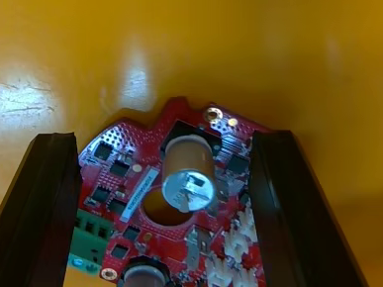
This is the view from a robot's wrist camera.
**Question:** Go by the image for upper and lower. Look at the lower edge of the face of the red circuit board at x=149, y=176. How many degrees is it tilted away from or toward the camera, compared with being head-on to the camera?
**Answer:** away by 46°

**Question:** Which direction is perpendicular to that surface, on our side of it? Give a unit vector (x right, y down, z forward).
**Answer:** x=0.06, y=0.66, z=-0.75

